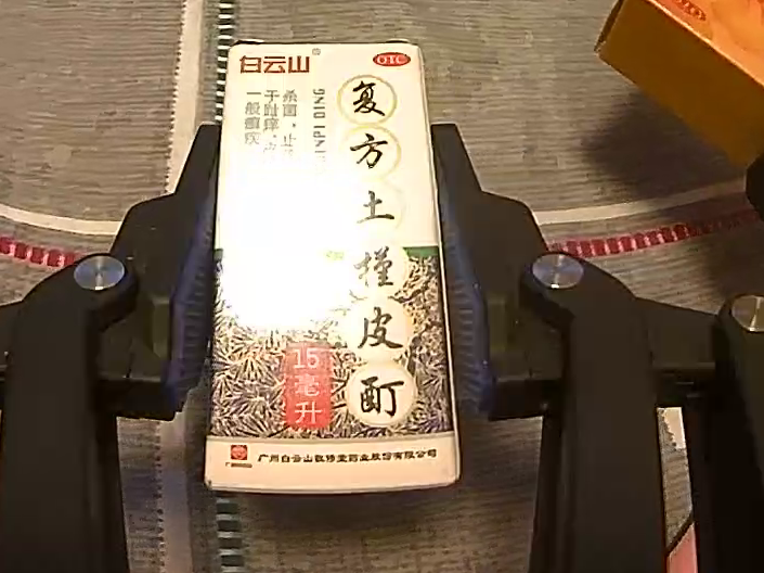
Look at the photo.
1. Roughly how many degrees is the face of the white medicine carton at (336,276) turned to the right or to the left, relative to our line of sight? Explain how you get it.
Normal (right, down, forward): x=0.10, y=-0.22, z=-0.97
Result: 3 deg right.
